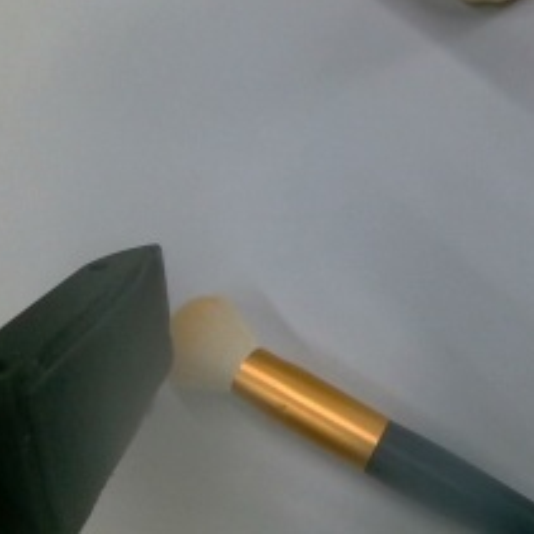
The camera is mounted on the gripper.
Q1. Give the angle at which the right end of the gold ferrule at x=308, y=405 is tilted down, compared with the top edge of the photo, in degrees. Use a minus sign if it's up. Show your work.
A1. Ends: right x=375, y=446; left x=241, y=365
Result: 31

